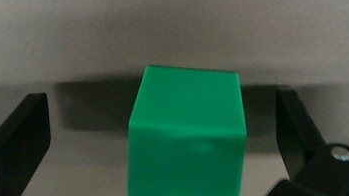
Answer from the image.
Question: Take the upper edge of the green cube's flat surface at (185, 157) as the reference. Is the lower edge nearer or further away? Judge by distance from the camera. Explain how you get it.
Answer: Normal (right, down, forward): x=-0.09, y=0.51, z=-0.85
Result: Further away

